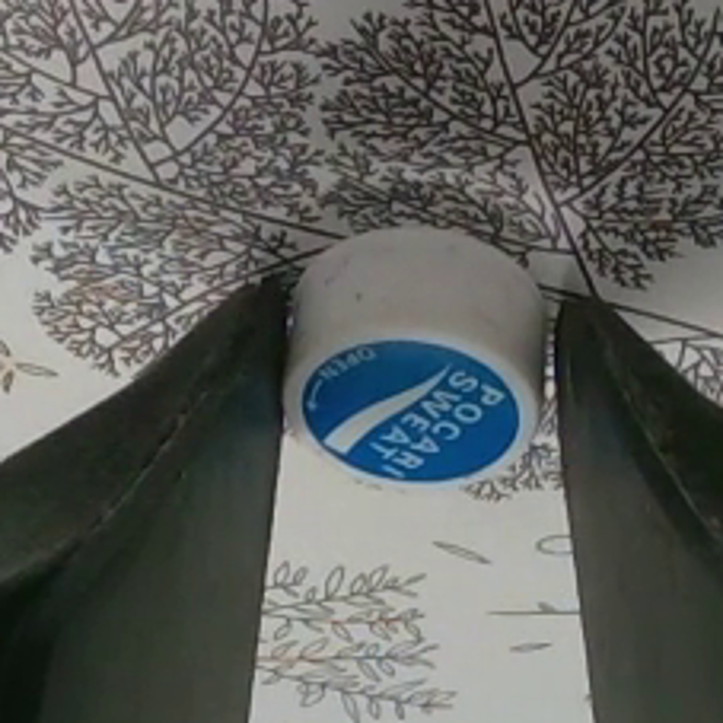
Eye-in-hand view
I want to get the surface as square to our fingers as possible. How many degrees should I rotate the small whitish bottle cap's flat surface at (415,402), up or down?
Turn it 10 degrees down

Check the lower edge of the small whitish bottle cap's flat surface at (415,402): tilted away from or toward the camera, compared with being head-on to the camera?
Away

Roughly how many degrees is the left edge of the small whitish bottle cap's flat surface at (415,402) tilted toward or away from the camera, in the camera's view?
6 degrees away

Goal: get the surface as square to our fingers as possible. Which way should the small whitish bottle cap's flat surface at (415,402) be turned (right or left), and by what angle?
Turn it 3 degrees right

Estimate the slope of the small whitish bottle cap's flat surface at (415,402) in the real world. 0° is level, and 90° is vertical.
2 degrees

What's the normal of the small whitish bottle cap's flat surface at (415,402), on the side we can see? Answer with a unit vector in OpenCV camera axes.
[-0.10, 0.75, -0.65]

